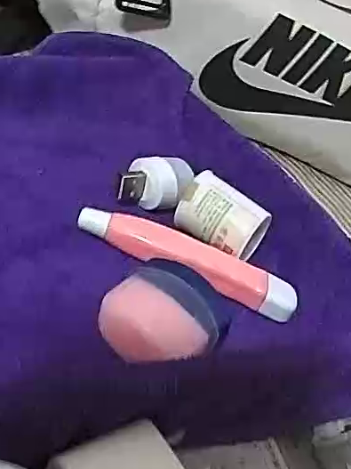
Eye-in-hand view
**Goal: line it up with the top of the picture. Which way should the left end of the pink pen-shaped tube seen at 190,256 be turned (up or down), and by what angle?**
Turn it 23° down.

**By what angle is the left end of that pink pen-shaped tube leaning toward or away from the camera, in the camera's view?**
4° toward.

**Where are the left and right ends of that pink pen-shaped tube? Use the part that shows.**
79,214 and 296,307

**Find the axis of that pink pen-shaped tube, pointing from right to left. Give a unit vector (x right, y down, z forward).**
(-0.94, -0.35, -0.03)

